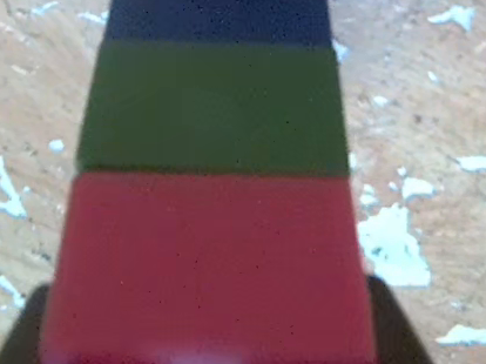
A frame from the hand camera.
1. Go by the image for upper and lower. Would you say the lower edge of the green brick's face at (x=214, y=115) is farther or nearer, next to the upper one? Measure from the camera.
Nearer.
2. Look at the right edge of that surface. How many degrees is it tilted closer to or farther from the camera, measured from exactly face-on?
1 deg closer to the camera.
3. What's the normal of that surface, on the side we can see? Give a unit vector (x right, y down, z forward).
x=0.00, y=-0.64, z=-0.77
